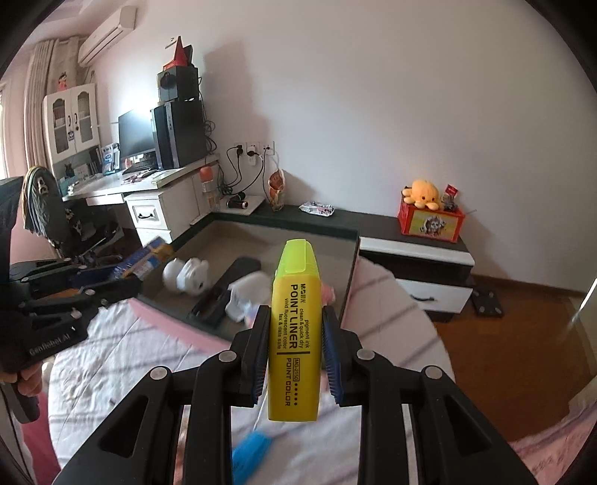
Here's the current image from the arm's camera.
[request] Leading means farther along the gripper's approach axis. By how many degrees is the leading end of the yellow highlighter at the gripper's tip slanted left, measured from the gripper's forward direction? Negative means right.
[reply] -2
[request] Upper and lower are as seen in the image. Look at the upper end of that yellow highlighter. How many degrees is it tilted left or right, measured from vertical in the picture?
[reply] 2° right
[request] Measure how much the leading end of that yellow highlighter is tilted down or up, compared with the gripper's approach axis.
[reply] 34° up
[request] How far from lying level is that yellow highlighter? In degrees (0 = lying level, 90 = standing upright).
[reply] 14°
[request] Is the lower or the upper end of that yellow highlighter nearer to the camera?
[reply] the lower end
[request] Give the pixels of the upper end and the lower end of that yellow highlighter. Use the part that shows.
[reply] (298, 239) and (292, 421)
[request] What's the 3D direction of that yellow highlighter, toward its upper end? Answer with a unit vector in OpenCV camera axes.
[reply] (0.02, -0.72, 0.70)
